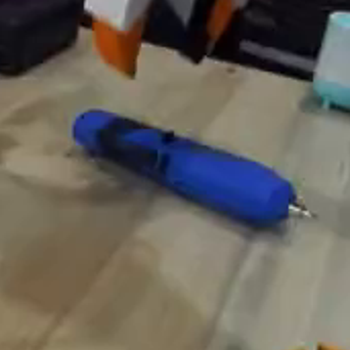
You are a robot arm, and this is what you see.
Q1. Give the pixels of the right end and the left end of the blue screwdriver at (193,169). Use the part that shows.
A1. (310,218) and (75,120)

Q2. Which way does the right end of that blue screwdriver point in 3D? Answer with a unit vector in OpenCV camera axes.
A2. x=0.83, y=0.35, z=-0.43

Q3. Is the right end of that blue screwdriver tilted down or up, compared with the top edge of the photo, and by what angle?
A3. Down by 23 degrees.

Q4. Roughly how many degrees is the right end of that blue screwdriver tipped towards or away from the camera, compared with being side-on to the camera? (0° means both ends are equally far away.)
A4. Towards by 25 degrees.

